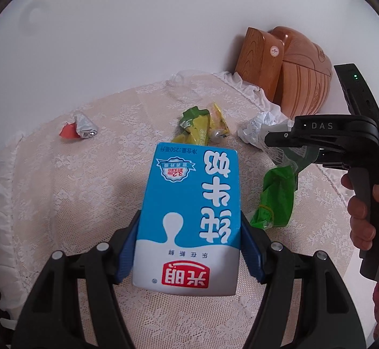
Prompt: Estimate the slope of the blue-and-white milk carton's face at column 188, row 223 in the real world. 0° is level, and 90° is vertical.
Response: 7°.

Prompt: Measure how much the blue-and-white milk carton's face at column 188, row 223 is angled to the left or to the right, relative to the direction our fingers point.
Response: Right by 2°.

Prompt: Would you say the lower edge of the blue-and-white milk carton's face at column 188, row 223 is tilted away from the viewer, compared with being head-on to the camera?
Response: No.

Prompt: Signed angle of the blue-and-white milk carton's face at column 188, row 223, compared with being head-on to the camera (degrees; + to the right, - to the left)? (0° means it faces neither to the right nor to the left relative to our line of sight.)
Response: 2

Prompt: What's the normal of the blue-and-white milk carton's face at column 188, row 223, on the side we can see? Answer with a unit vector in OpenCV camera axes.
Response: (0.05, -0.48, -0.88)

